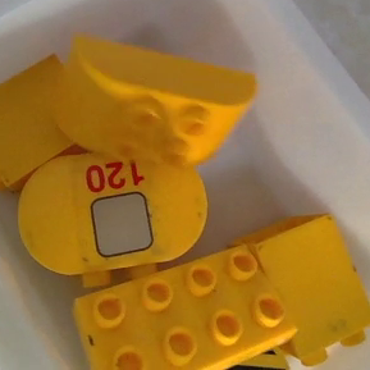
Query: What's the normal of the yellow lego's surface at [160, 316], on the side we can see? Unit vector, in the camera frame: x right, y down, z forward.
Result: x=0.19, y=-0.43, z=-0.88
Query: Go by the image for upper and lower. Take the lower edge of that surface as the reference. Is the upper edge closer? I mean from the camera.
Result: nope
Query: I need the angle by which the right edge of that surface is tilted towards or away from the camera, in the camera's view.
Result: 9 degrees away
